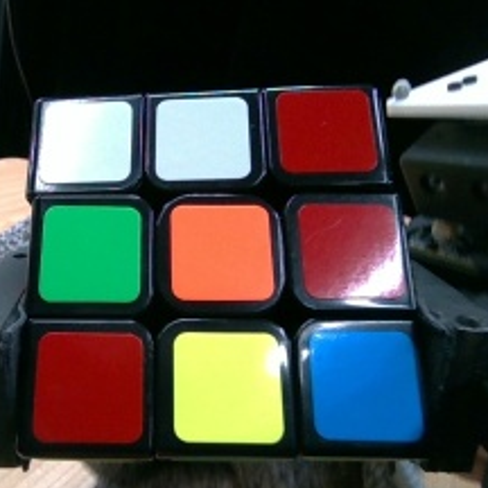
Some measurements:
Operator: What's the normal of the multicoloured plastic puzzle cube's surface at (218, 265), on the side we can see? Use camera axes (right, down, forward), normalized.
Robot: (0.12, -0.28, -0.95)
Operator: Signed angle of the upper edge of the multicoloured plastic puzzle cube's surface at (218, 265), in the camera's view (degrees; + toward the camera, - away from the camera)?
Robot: -14
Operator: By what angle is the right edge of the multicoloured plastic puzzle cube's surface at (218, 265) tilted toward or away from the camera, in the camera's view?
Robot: 4° away
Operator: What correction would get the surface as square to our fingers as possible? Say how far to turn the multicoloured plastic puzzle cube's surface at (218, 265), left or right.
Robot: turn it 4° right
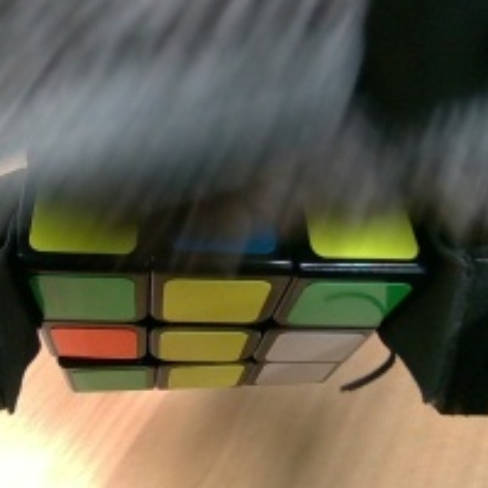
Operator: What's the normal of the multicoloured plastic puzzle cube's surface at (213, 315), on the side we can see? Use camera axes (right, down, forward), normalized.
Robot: (0.12, 0.79, -0.60)
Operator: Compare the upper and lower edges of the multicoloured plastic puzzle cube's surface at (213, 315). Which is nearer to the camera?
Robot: upper
